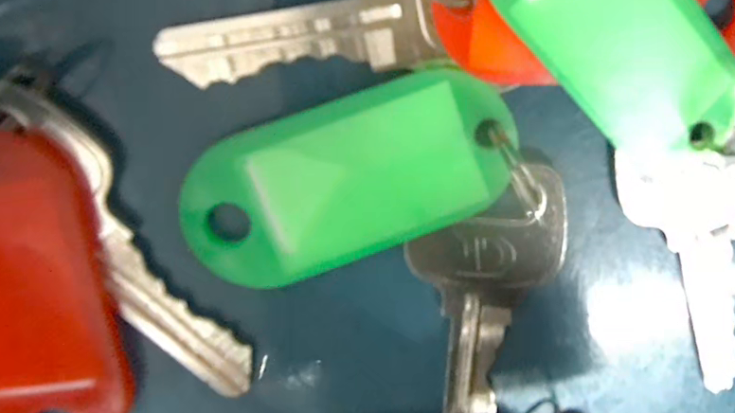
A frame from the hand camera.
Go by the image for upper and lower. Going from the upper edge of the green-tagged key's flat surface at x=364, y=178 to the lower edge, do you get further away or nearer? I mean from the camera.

Further away

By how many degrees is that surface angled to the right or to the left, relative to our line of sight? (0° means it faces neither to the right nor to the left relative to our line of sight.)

8° to the left

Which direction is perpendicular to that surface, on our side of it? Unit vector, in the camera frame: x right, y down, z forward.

(-0.12, 0.39, -0.92)

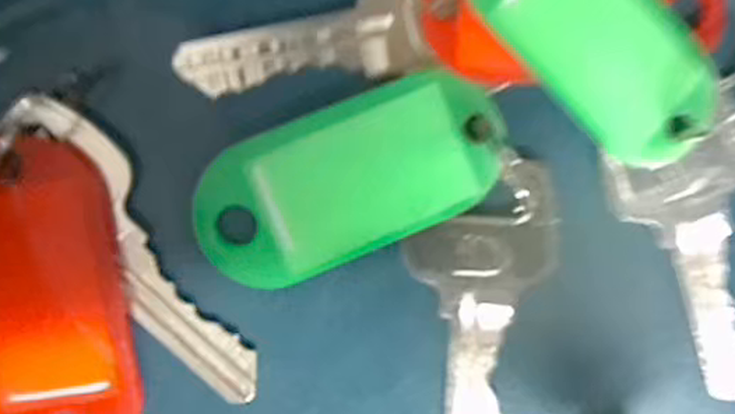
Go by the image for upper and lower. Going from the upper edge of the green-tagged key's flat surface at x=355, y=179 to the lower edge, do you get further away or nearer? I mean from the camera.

Further away

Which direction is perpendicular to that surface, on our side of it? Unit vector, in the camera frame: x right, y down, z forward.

(-0.10, 0.20, -0.97)

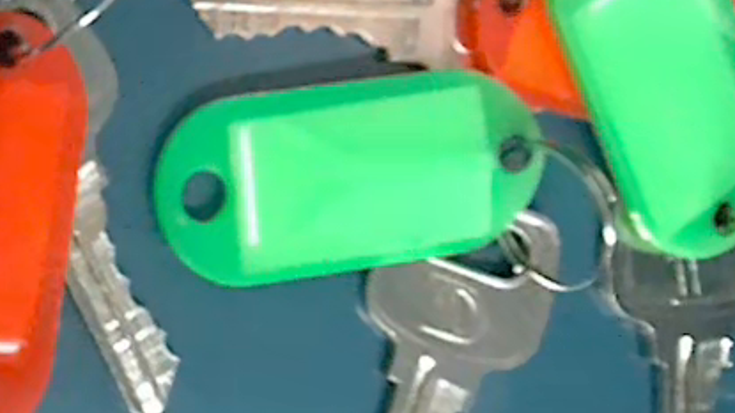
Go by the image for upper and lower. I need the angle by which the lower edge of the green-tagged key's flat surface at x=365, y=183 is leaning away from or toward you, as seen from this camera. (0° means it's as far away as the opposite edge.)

3° away from me

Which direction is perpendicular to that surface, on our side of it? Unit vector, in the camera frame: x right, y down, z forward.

(0.50, 0.06, -0.87)

